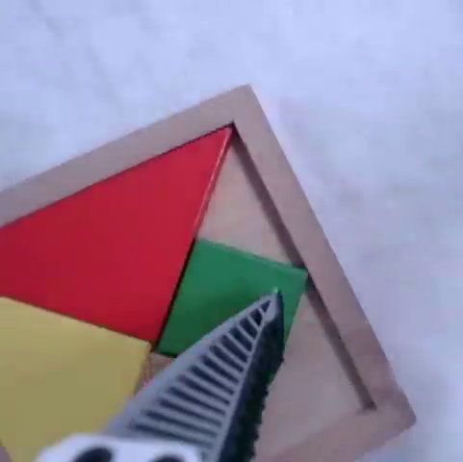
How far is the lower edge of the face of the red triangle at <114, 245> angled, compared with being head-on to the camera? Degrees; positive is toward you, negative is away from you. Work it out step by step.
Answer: Normal (right, down, forward): [-0.06, -0.06, -1.00]
Result: 2
